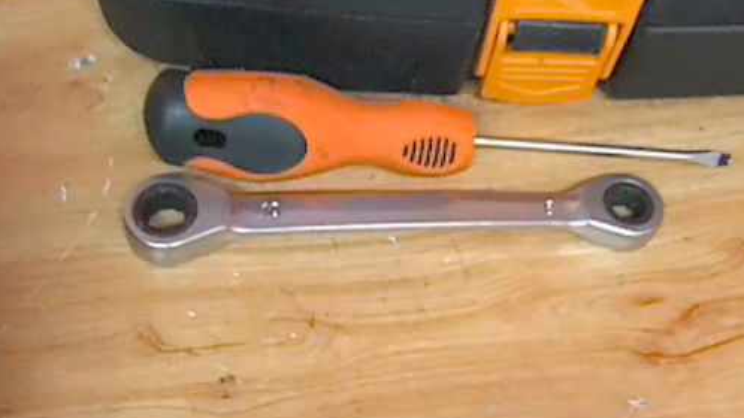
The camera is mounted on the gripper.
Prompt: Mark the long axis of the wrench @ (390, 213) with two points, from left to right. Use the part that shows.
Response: (123, 216) and (663, 210)

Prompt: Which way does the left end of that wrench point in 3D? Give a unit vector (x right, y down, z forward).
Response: [-0.99, 0.01, -0.12]

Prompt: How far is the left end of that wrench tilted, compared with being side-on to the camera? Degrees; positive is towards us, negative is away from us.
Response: 9

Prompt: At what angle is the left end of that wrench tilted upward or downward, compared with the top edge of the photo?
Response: Downward by 1°

